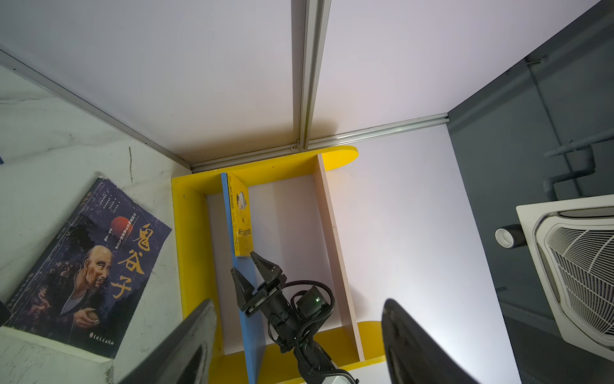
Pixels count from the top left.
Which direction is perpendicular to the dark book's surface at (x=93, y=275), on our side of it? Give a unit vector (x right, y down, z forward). [0.97, -0.24, 0.04]
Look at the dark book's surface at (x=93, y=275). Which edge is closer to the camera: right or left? left
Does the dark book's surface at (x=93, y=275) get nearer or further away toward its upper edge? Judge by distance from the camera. further away
